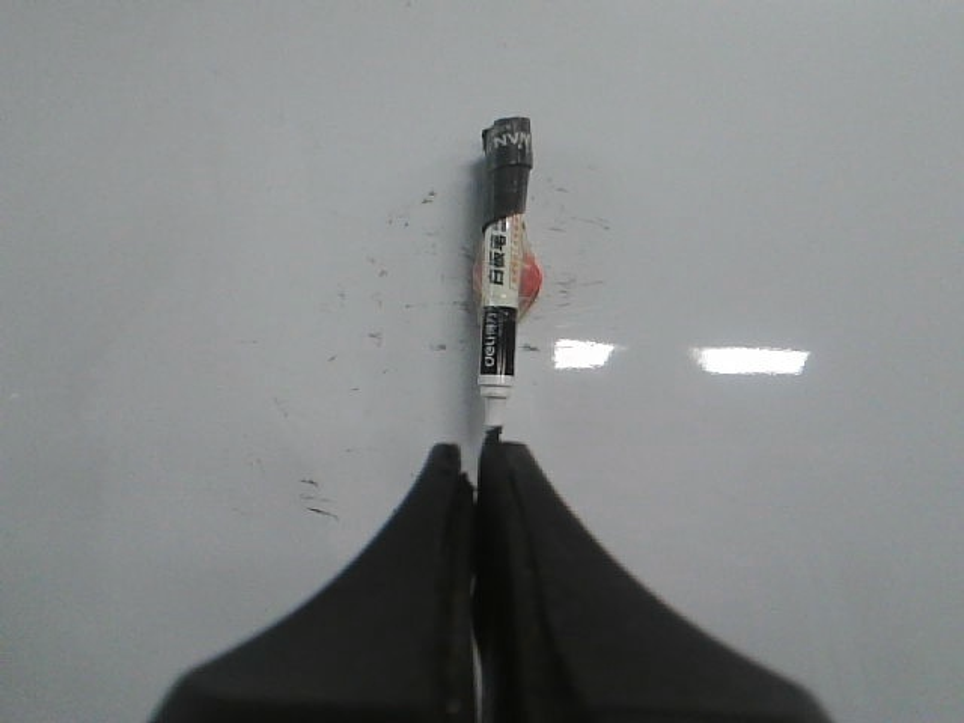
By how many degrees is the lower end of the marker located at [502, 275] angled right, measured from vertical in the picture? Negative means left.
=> -4
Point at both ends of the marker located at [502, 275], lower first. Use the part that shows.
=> [492, 428] and [513, 117]
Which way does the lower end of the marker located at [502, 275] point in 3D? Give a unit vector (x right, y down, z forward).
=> x=-0.07, y=1.00, z=-0.06
